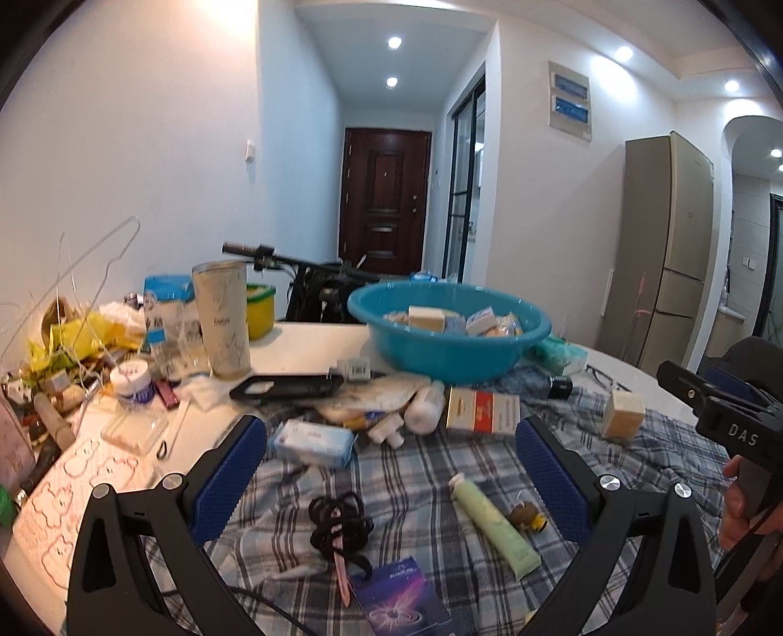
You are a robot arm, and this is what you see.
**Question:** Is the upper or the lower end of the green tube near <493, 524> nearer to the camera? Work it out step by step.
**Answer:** Ends: upper <452, 477>; lower <534, 570>
Axis, lower to upper (right, down, forward): (-0.45, -0.38, 0.81)
Result: the lower end

